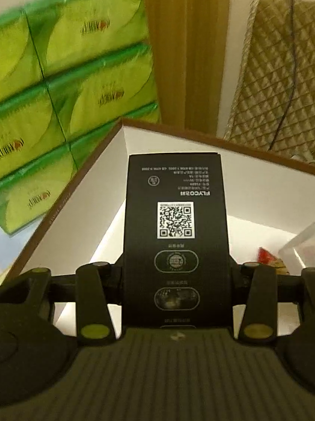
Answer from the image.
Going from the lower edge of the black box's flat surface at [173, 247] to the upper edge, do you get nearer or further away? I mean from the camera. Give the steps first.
Normal (right, down, forward): (-0.06, -0.35, -0.94)
Result: further away
